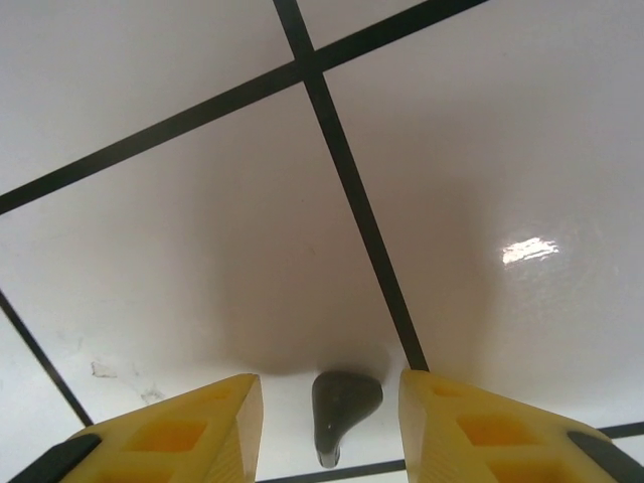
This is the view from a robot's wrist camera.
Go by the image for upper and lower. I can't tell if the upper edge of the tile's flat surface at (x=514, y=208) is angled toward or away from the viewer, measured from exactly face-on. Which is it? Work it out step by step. Normal (right, down, forward): x=-0.15, y=0.35, z=-0.92
Result: Toward the viewer.
